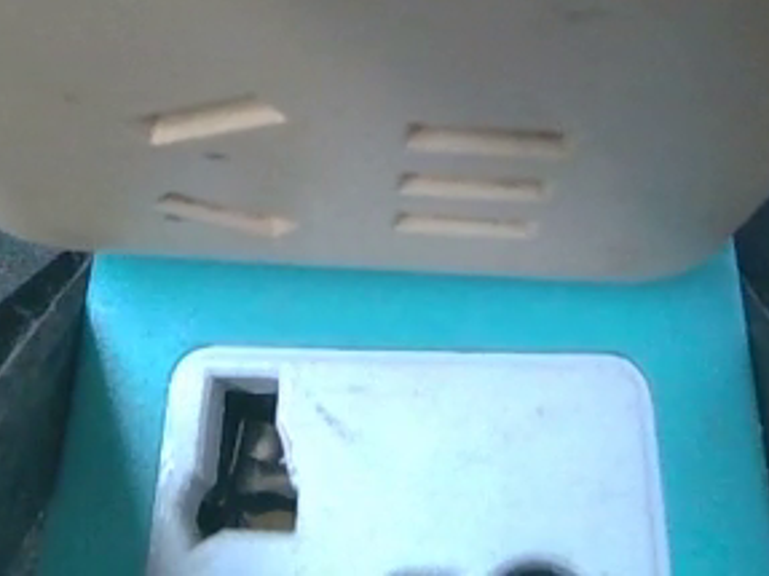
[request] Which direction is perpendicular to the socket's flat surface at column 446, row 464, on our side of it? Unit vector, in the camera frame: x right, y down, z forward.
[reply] [-0.03, -0.19, -0.98]
